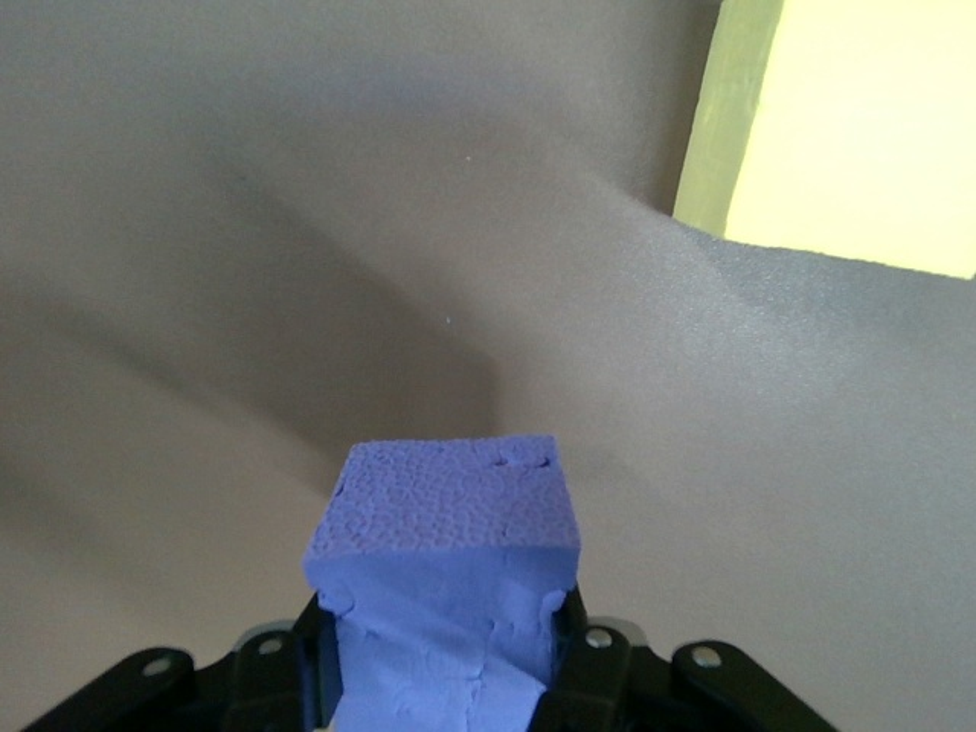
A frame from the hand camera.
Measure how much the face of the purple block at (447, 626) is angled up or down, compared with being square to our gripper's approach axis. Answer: Down by 5 deg.
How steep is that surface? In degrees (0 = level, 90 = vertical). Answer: 8 deg.
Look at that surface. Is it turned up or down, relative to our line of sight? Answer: Down.
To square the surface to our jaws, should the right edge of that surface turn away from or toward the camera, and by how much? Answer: 0 deg.
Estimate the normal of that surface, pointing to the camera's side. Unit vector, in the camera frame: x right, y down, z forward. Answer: (0.00, 0.19, -0.98)
